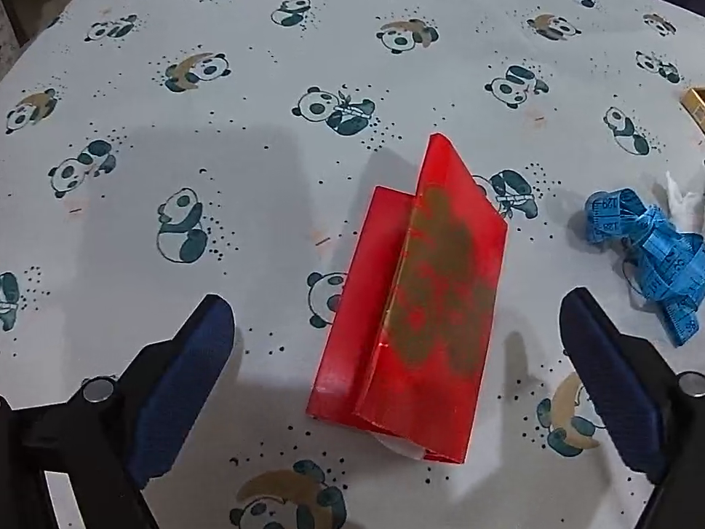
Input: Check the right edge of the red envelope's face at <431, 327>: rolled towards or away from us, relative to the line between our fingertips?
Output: Away from us
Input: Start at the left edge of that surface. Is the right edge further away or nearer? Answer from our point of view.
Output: Further away
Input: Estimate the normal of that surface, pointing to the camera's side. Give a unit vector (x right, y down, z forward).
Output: [0.74, -0.07, -0.67]
